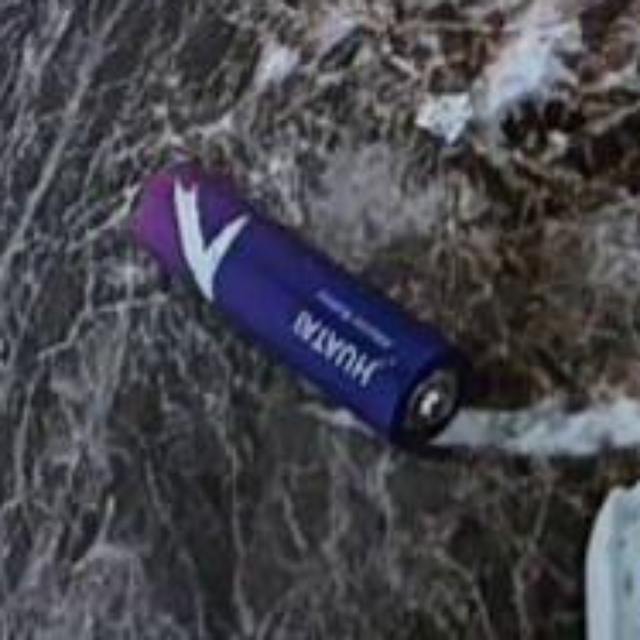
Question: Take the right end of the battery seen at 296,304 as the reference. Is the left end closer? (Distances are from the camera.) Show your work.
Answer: Ends: left 143,187; right 450,419
Axis, right to left (right, down, forward): (-0.64, -0.48, 0.60)
Result: no

